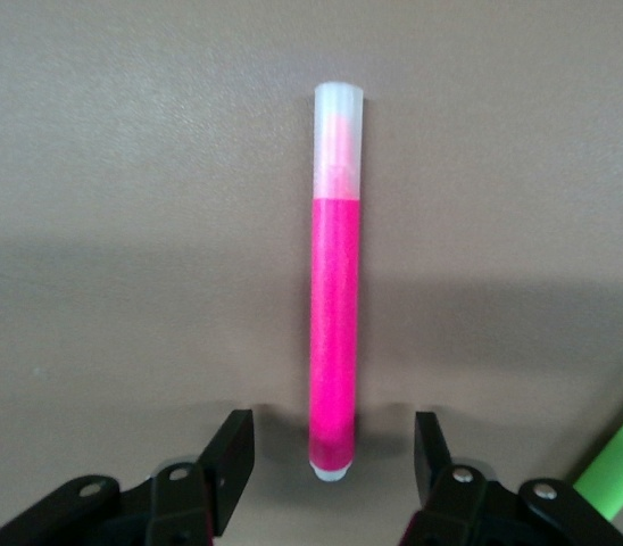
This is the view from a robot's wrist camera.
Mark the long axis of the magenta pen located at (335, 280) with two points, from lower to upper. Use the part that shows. (333, 480) and (337, 82)
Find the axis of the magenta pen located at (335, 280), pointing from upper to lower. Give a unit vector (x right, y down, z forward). [0.00, 1.00, 0.06]
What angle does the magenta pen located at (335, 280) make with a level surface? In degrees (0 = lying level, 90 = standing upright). 4°
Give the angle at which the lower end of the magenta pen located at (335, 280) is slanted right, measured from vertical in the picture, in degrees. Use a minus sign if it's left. 0
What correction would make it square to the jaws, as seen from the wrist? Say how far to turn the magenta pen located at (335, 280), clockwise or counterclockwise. turn it counterclockwise by 1°
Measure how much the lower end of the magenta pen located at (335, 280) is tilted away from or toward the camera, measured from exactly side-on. away by 6°
